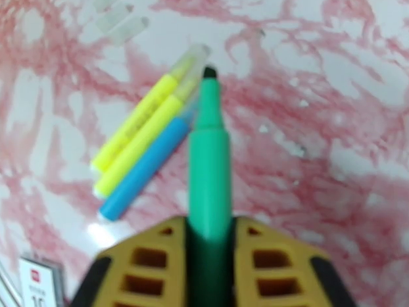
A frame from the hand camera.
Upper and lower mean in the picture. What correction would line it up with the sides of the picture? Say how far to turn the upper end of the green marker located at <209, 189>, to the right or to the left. turn it left by 1°
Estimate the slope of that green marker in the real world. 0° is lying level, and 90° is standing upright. 0°
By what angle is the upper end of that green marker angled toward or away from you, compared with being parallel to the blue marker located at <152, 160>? away by 4°
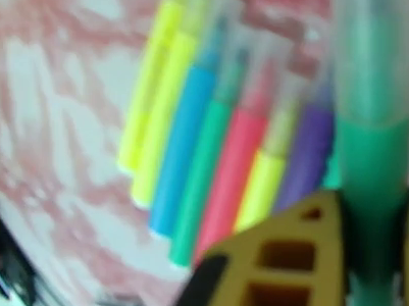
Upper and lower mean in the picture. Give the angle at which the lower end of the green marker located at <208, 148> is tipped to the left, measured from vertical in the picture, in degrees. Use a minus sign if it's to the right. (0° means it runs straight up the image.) 16
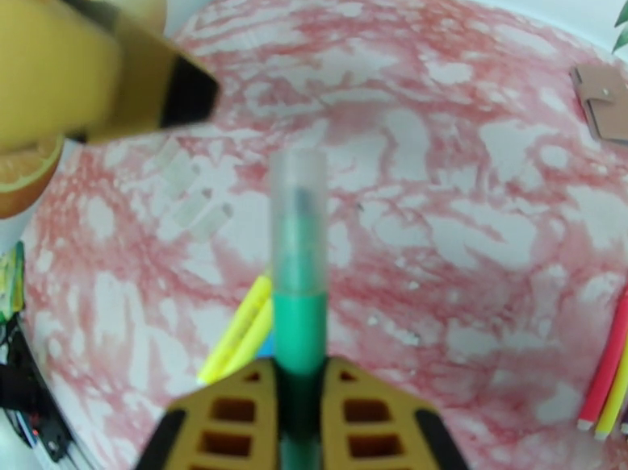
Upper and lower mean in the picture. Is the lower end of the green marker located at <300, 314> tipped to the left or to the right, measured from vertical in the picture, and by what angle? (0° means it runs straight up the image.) 0°
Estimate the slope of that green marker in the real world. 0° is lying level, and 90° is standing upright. 26°
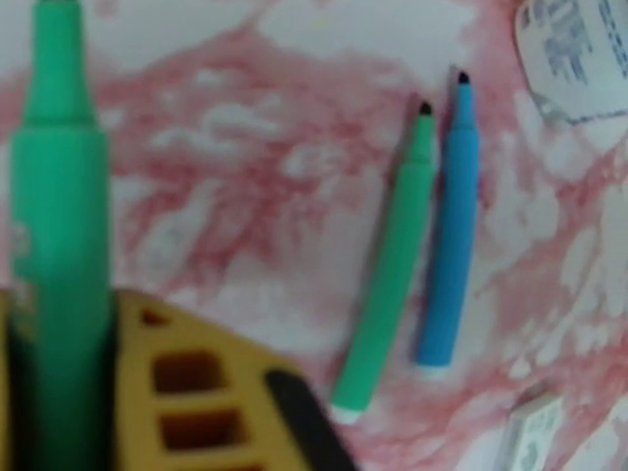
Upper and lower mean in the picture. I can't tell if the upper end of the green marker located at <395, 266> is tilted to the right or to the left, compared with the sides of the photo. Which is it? right
